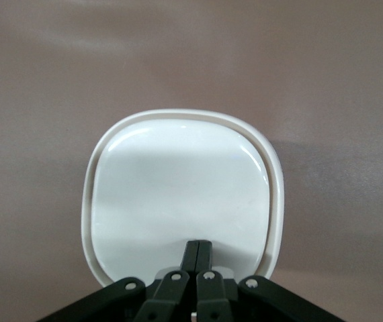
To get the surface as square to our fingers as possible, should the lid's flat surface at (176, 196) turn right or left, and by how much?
turn it 7° right

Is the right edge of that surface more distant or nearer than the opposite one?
nearer

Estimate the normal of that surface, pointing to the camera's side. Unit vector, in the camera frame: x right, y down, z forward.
(-0.22, 0.06, -0.97)

